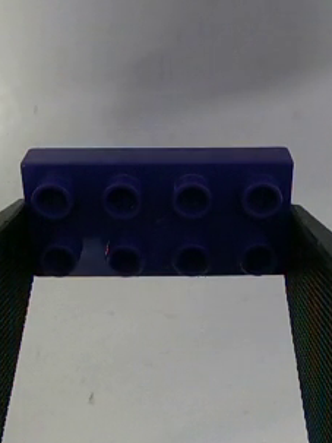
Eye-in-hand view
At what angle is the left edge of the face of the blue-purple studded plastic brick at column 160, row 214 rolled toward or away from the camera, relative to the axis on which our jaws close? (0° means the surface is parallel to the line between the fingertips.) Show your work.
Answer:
Normal (right, down, forward): x=-0.03, y=0.39, z=-0.92
Line between the fingertips: x=1.00, y=0.01, z=-0.04
Result: 0 degrees.
